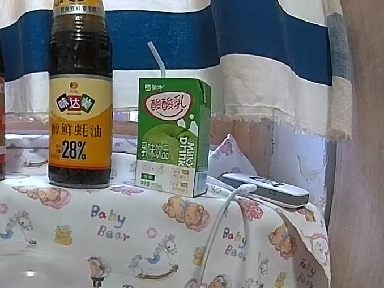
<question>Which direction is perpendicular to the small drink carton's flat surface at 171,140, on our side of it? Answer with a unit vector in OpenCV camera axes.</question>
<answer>x=-0.33, y=-0.05, z=-0.94</answer>
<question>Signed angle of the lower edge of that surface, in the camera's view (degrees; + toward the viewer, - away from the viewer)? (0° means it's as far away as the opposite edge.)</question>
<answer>3</answer>
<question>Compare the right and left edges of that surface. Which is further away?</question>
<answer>Left</answer>
